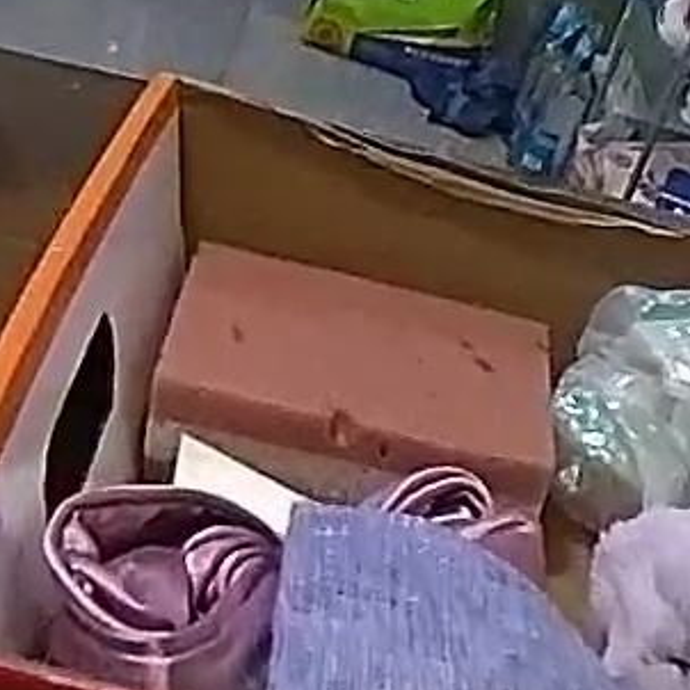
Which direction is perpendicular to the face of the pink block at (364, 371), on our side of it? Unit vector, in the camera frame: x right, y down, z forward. x=0.23, y=-0.84, z=-0.50
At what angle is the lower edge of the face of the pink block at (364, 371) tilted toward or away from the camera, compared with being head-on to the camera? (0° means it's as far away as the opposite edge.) Toward by 59 degrees
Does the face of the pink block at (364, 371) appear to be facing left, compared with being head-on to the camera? No
